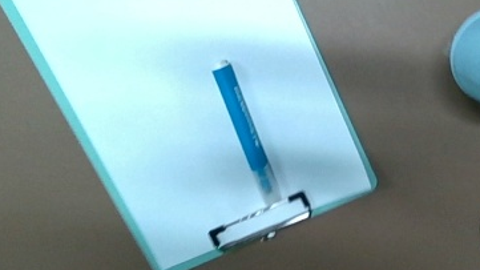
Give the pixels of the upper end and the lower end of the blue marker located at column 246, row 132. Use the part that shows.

column 219, row 63 and column 274, row 202

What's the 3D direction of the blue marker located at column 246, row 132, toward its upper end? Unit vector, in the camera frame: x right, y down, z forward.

(-0.36, -0.89, -0.29)

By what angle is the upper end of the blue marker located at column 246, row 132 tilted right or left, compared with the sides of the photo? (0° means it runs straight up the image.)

Left by 22°.

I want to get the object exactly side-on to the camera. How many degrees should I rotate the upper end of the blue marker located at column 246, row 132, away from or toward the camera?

Turn it away from the camera by 17°.

